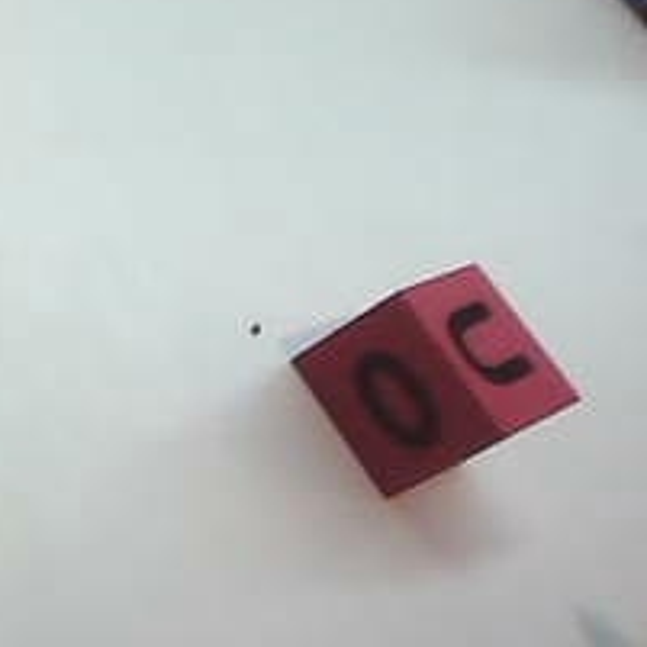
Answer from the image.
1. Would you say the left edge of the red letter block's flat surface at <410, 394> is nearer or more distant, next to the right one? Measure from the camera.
More distant
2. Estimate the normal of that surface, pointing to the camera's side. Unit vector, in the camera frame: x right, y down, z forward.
(-0.51, 0.22, -0.83)
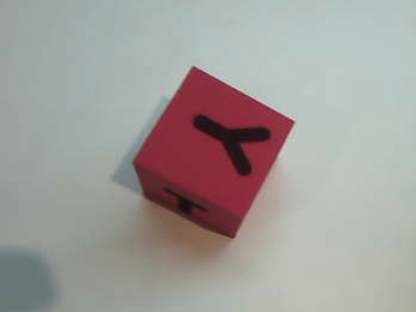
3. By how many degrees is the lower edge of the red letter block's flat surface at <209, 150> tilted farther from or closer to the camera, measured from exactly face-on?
18° closer
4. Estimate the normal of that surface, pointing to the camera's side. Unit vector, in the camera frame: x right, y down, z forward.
(0.03, -0.30, -0.95)
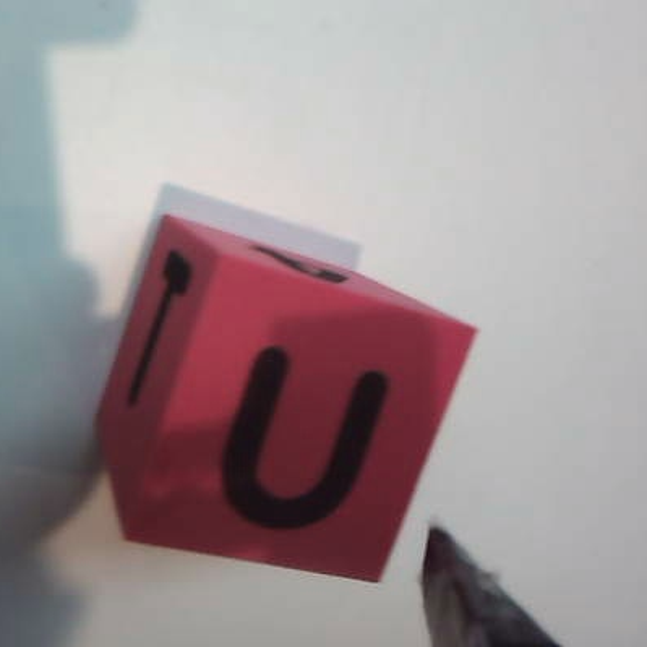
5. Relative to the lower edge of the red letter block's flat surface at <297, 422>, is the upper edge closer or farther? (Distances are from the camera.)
Closer
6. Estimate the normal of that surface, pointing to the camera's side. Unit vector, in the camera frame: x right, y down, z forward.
(0.40, 0.26, -0.88)
